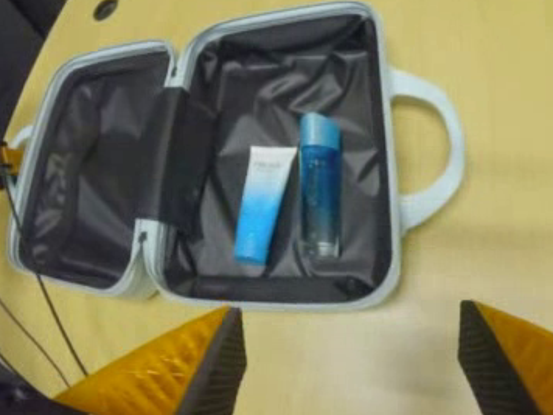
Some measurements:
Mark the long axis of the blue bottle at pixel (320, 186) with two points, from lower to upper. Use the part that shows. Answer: (320, 258) and (321, 114)
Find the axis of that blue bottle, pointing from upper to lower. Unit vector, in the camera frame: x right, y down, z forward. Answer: (-0.03, 0.99, -0.14)
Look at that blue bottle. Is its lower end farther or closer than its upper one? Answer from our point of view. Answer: closer
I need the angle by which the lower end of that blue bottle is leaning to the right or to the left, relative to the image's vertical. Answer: 0 deg
